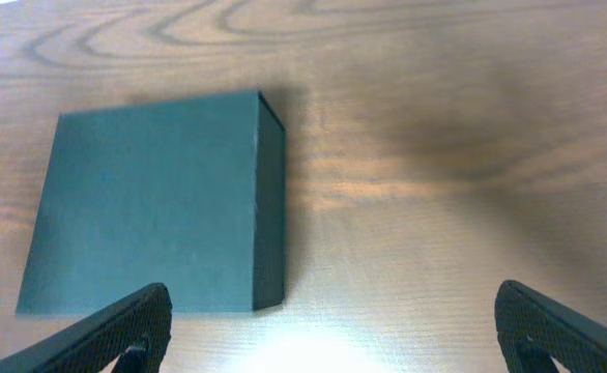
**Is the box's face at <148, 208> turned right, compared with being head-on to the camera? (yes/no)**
No.

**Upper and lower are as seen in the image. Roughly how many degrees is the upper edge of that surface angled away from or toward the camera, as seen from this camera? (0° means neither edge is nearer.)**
Away from the camera by 15°.

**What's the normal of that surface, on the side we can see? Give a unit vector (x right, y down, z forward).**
x=-0.24, y=-0.26, z=-0.94

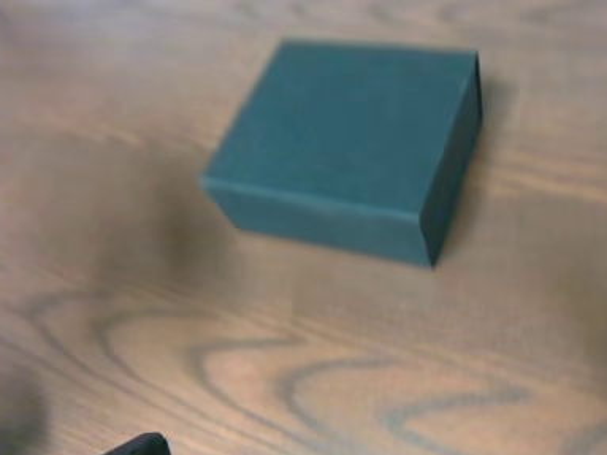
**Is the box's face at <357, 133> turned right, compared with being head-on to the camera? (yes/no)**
No.

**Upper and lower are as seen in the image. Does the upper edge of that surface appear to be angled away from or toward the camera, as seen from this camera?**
Away from the camera.

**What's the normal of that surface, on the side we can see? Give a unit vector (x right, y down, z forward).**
x=-0.35, y=-0.53, z=-0.77

